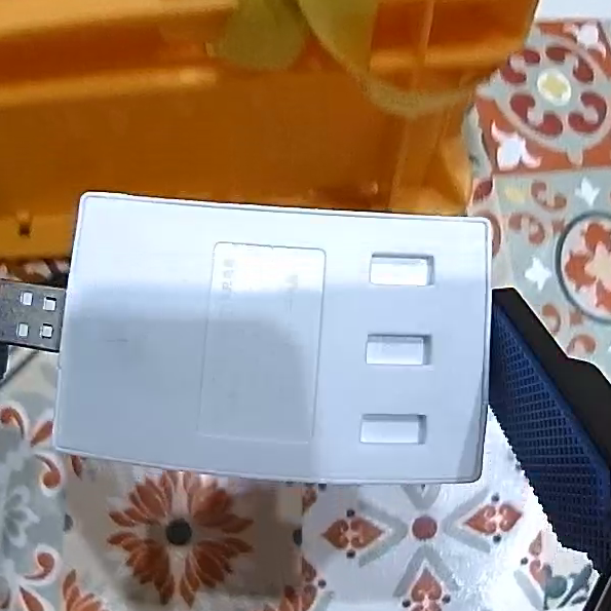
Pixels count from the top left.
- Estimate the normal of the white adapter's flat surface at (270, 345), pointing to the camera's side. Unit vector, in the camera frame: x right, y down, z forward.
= (0.05, -0.06, -1.00)
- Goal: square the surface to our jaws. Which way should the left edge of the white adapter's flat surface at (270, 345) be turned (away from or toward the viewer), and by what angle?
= Turn it 3 degrees toward the viewer.
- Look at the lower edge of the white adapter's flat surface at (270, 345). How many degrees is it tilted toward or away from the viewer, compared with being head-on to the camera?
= 0 degrees.
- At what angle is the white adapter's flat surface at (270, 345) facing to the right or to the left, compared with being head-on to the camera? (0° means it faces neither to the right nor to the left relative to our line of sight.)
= 0 degrees.
